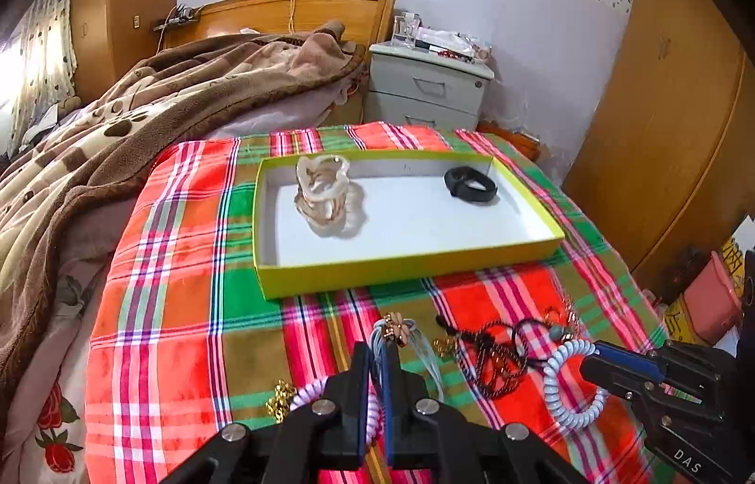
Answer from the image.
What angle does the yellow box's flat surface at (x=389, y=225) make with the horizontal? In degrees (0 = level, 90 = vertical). 0 degrees
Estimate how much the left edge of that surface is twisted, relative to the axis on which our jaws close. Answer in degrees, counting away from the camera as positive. -6
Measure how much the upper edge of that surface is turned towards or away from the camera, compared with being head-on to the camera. 49 degrees away
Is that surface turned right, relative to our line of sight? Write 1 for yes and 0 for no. 1
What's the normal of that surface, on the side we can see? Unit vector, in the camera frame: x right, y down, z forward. x=0.13, y=-0.70, z=-0.70
